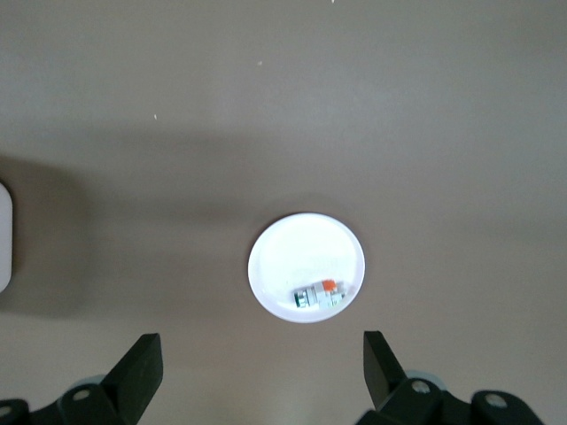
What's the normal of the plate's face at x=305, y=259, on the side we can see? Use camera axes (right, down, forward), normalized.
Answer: (0.03, 0.25, -0.97)
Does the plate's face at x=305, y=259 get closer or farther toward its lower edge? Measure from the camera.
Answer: Farther
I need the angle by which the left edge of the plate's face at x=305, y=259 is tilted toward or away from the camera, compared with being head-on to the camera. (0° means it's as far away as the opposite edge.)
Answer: 6 degrees toward
